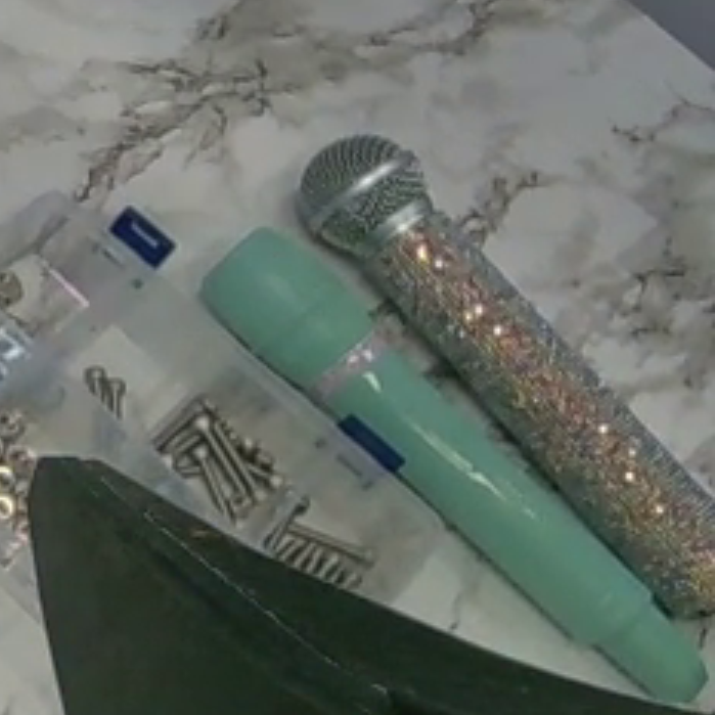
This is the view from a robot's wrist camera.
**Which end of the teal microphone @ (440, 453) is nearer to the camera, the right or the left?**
Left

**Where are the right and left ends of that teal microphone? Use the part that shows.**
(699, 693) and (227, 255)

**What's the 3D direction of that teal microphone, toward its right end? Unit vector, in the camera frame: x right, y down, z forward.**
[0.69, 0.71, 0.11]

